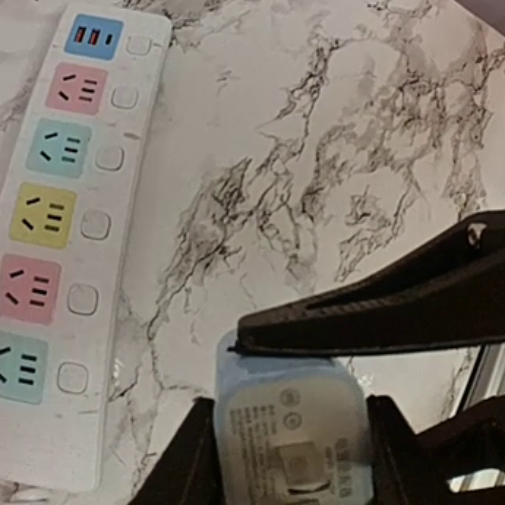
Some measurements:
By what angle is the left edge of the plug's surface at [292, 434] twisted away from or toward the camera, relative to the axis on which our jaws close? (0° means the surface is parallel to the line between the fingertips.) Toward by 7 degrees
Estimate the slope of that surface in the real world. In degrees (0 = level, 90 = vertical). 17 degrees
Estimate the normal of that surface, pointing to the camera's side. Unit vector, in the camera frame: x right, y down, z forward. x=0.02, y=-0.05, z=-1.00
